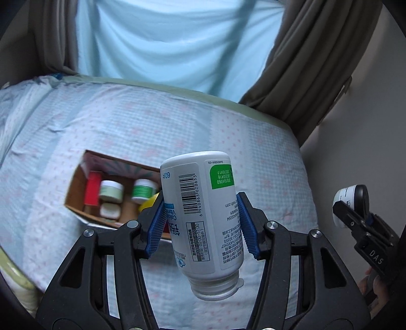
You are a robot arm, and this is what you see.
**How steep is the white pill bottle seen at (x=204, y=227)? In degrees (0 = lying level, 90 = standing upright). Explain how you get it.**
Ends: upper (x=192, y=152); lower (x=217, y=300)
Axis, lower to upper (right, down, forward): [-0.15, -0.98, 0.10]
Up: [0.24, -0.48, -0.84]
Result: 21 degrees

